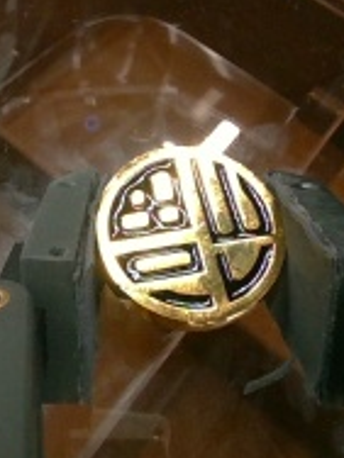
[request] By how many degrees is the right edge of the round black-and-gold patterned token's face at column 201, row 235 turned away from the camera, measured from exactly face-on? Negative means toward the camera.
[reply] 7
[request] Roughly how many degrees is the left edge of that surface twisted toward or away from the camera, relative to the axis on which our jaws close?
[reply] 0°
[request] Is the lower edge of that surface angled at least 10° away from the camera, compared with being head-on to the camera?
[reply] no
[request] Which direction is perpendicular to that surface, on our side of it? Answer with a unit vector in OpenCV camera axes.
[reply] [0.07, -0.35, -0.94]
